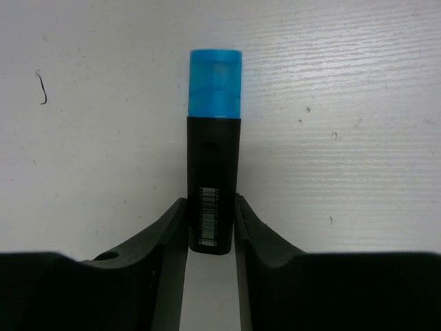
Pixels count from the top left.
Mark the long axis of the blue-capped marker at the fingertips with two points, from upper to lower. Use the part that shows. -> column 217, row 49 and column 208, row 253
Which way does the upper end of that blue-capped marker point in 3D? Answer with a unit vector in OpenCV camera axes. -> (0.05, -0.99, -0.16)
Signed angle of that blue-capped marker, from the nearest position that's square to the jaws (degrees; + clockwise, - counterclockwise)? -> 4
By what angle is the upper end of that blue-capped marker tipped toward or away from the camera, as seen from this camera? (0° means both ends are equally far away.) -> Toward the camera by 8 degrees.
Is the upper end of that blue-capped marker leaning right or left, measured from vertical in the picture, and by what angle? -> Right by 2 degrees.
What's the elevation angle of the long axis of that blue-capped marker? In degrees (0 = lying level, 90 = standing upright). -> 0 degrees.
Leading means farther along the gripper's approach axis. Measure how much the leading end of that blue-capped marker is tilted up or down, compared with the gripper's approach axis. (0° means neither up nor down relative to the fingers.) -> Up by 49 degrees.
